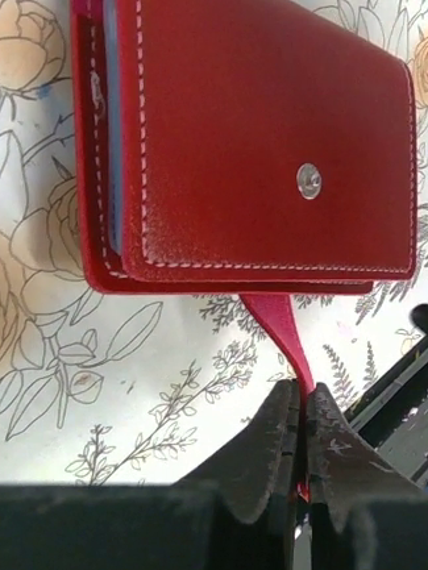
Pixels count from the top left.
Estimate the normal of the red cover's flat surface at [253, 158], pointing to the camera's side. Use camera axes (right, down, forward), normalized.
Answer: (0.61, 0.01, -0.79)
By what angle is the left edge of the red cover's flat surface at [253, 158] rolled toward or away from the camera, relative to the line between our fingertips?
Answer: 47° toward
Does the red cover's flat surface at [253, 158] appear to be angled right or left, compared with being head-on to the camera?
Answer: right
